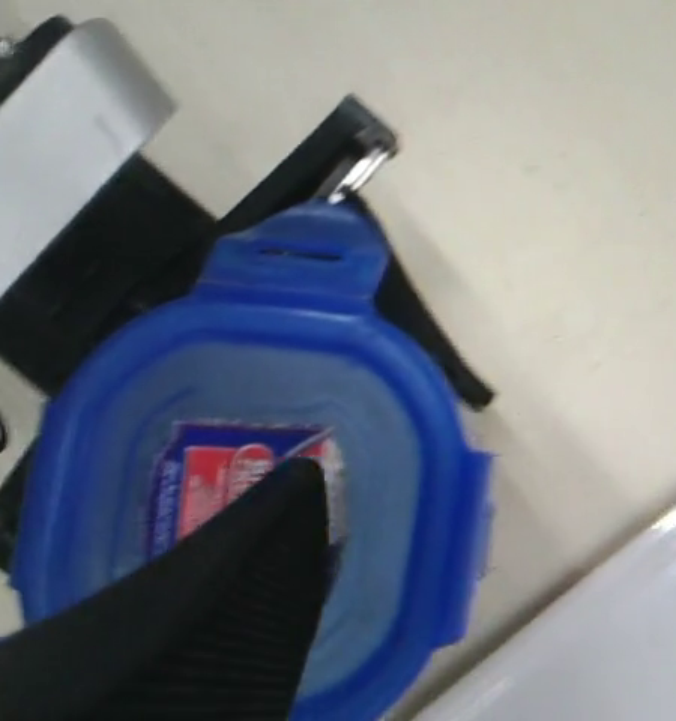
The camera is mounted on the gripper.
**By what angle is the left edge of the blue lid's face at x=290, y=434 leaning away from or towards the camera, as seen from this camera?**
19° away from the camera

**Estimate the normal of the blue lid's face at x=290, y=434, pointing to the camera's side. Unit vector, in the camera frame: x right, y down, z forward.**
x=-0.27, y=0.05, z=-0.96

